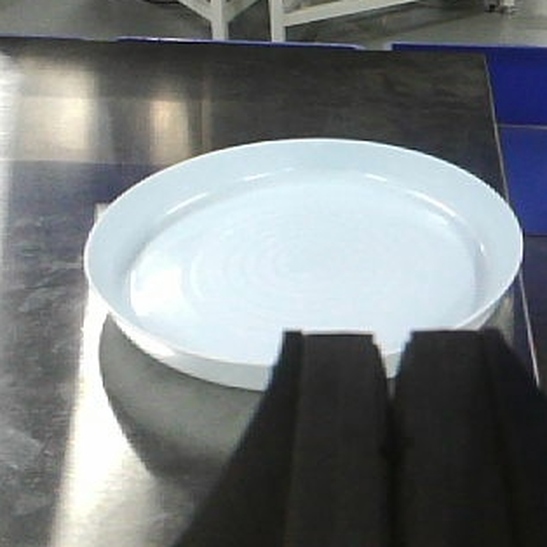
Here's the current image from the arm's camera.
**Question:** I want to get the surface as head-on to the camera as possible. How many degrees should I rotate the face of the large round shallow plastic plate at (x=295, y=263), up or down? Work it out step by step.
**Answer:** Normal (right, down, forward): [-0.06, -0.81, -0.58]
Result: turn it down by 55°

